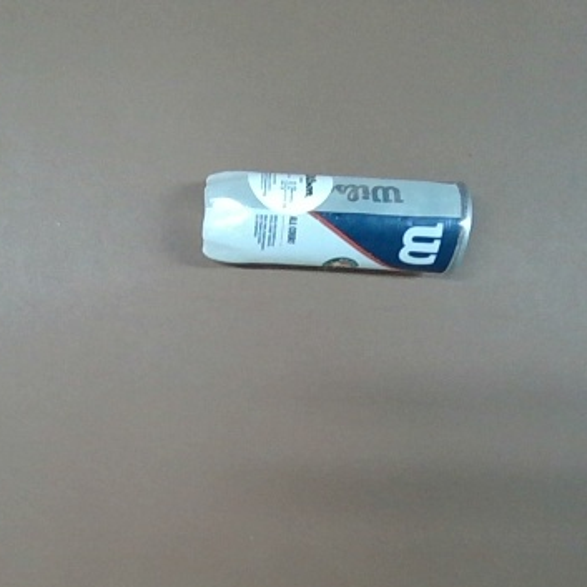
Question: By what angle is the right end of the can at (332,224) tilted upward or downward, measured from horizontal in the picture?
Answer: Down by 2 degrees.

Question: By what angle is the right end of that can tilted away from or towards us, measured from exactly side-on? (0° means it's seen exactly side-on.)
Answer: Away by 9 degrees.

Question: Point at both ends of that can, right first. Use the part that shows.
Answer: (470,230) and (203,219)

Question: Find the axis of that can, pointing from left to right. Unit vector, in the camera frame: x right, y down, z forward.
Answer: (0.99, 0.06, 0.10)

